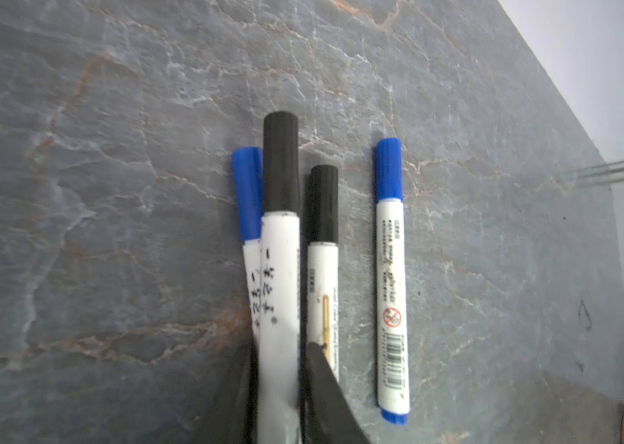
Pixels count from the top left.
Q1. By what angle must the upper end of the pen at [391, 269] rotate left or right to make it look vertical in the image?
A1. Turn it right by 1 deg.

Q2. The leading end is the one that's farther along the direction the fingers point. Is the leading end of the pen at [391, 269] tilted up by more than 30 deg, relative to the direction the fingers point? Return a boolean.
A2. True

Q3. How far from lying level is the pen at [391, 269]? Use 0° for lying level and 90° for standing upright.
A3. 0 deg.

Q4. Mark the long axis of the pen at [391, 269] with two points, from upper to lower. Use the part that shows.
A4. [389, 138] and [393, 423]

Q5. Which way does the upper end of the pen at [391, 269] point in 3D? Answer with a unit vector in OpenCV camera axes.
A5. [0.04, -0.98, 0.18]

